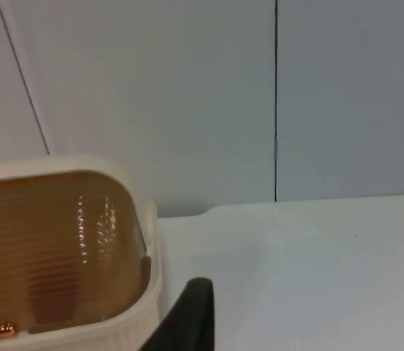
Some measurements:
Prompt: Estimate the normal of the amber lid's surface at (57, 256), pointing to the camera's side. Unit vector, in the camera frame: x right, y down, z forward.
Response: [0.06, -0.12, -0.99]

